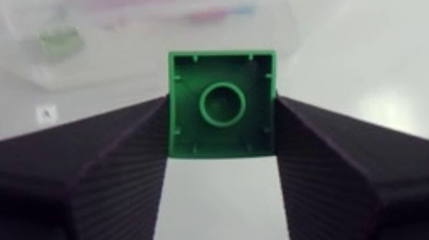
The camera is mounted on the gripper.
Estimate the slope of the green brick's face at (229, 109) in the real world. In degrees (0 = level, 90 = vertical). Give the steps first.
Normal (right, down, forward): (-0.01, 0.15, -0.99)
Up: (0.08, -0.20, -0.98)
Result: 21°

